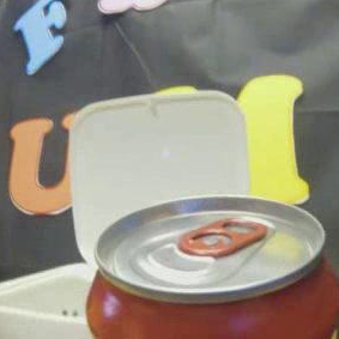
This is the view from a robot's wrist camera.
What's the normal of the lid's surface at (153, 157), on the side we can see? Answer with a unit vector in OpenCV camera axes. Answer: [-0.29, 0.02, -0.96]
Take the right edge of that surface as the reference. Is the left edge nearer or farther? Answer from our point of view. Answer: farther
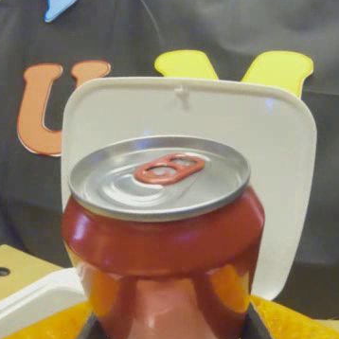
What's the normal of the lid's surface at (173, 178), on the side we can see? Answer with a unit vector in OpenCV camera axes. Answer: [-0.05, -0.83, -0.56]
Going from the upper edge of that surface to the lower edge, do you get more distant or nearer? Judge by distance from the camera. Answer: nearer
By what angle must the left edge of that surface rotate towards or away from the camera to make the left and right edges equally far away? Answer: turn it 5° towards the camera
